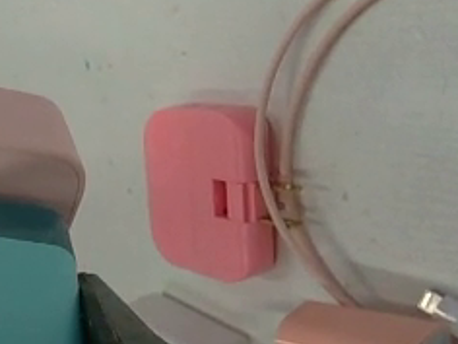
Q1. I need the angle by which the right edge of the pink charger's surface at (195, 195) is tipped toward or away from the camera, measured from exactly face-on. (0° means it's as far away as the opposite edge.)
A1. toward the camera by 47°

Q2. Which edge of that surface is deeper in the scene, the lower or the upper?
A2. the lower edge

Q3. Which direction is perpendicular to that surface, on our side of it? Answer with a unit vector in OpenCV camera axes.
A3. [-0.69, 0.19, -0.70]

